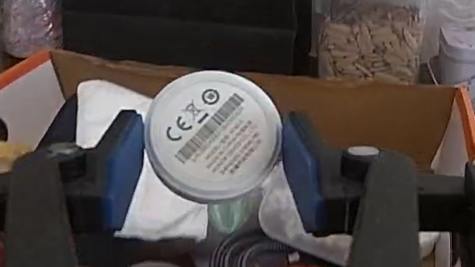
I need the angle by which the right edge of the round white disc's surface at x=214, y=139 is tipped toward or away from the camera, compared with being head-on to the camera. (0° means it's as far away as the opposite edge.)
6 degrees toward the camera
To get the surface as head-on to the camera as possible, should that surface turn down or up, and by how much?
turn it 24 degrees down
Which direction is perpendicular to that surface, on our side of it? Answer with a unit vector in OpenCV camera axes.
(-0.07, -0.41, -0.91)
